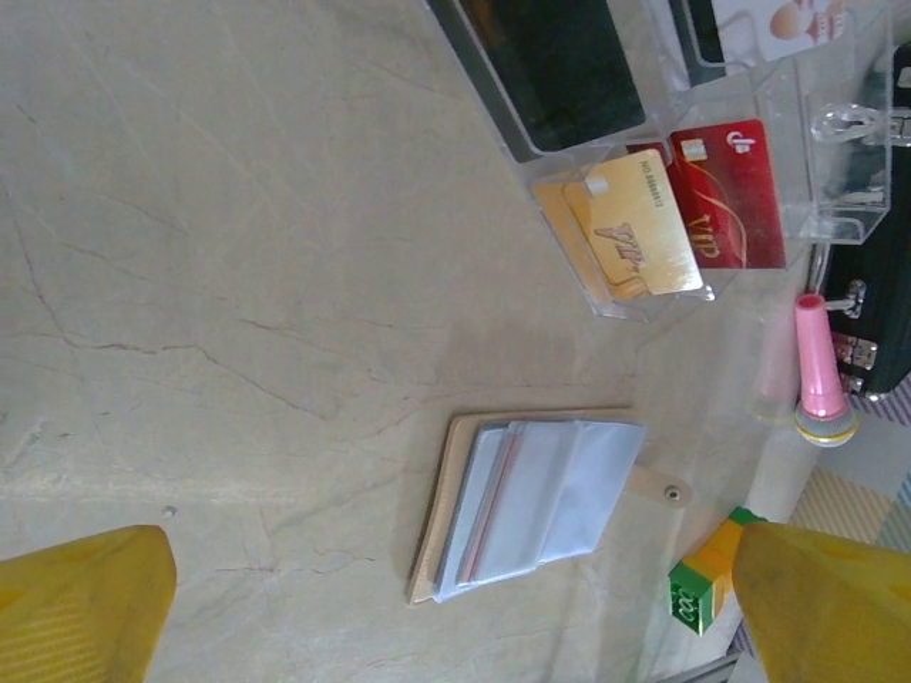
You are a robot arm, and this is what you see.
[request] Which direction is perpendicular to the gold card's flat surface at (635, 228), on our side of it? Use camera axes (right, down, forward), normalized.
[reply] (-0.26, 0.81, -0.52)
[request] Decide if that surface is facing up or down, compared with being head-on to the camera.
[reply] down
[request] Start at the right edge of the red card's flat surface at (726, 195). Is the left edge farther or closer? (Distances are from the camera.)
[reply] farther
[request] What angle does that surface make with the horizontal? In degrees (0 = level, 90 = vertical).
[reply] 74°
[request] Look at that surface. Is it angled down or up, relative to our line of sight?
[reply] down
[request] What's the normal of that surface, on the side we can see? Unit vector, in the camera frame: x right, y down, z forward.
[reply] (-0.42, 0.82, -0.39)
